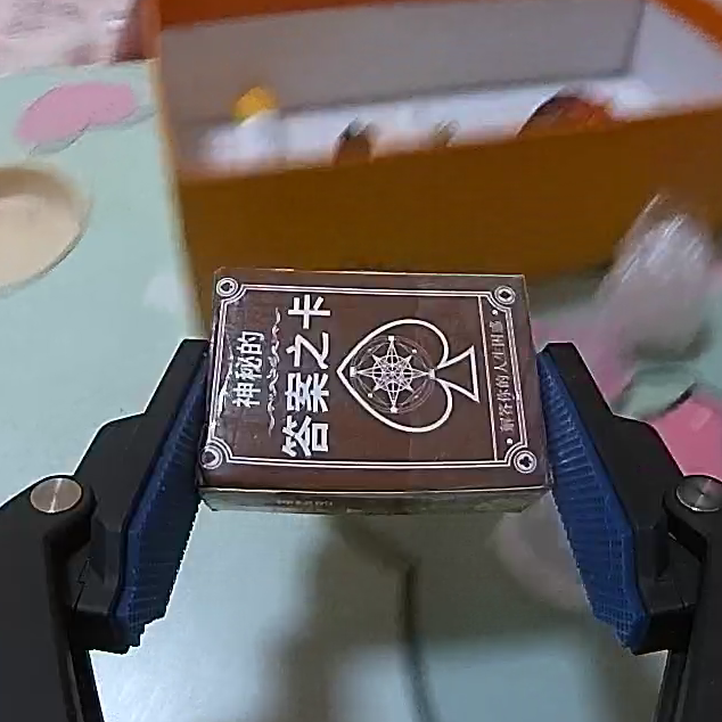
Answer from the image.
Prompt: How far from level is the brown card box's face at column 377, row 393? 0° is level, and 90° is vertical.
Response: 14 degrees

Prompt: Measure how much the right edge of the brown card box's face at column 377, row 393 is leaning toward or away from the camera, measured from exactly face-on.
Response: 6 degrees away from the camera

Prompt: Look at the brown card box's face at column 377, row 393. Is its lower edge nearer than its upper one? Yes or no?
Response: yes

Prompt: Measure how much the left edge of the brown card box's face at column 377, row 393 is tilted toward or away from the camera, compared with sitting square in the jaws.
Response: 5 degrees toward the camera

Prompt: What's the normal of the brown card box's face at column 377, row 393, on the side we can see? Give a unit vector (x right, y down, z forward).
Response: [0.08, -0.41, -0.91]

